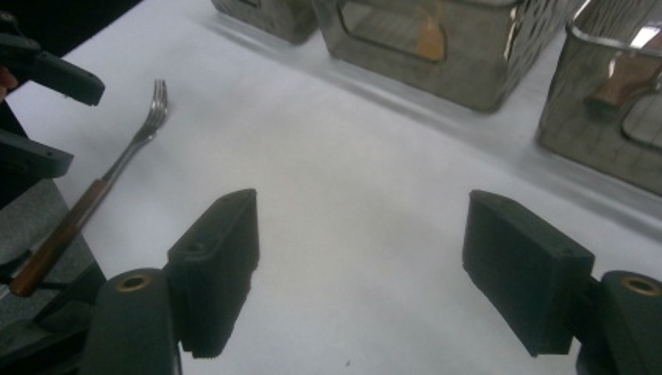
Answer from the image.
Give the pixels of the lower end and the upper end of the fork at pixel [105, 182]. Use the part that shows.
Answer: [15, 294] and [177, 90]
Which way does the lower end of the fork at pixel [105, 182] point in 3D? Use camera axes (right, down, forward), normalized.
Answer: [-0.38, 0.83, -0.41]
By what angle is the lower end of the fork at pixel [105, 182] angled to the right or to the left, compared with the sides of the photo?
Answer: to the left by 38 deg
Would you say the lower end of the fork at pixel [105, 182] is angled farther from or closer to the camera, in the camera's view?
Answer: closer to the camera
